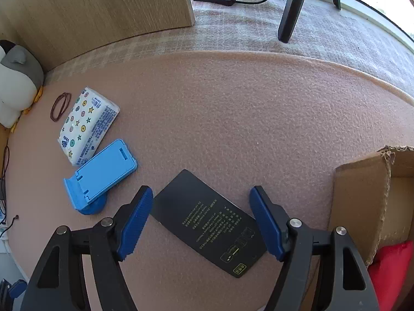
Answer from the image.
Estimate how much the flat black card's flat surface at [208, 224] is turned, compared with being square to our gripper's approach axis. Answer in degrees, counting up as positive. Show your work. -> Normal (right, down, forward): [-0.17, -0.18, -0.97]
Fingers: [-0.04, -0.32, 0.95]
Result: 29
